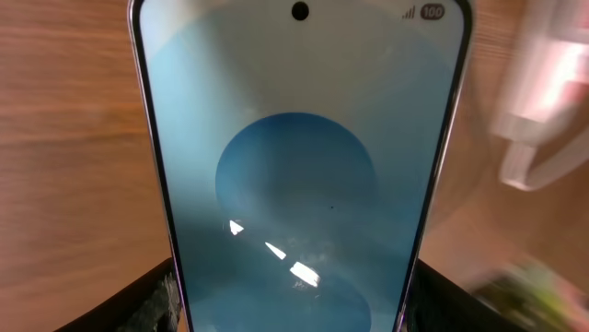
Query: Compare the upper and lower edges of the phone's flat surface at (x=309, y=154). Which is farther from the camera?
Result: Lower
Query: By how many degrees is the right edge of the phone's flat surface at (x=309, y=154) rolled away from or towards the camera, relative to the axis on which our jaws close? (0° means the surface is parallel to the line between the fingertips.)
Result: 0 degrees
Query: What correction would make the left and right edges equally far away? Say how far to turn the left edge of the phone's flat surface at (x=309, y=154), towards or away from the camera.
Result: Turn it away from the camera by 3 degrees
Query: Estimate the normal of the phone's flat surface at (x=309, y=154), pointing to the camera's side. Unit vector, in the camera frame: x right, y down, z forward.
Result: x=0.00, y=0.40, z=-0.92
